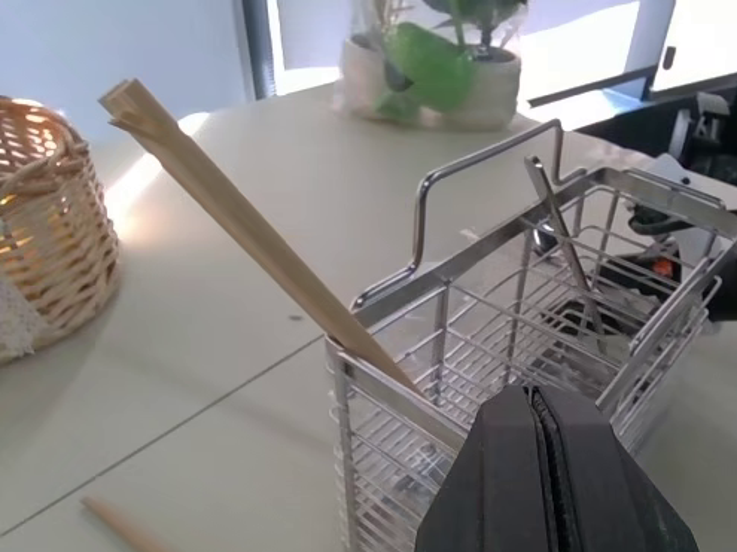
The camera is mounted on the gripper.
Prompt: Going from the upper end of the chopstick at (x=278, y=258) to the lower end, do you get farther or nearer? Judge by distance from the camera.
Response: Farther

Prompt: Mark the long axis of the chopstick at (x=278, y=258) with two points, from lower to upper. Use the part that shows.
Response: (x=411, y=396) and (x=114, y=87)

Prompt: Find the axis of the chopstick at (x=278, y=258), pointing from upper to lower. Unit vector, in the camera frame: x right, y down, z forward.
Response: x=0.60, y=0.70, z=0.40

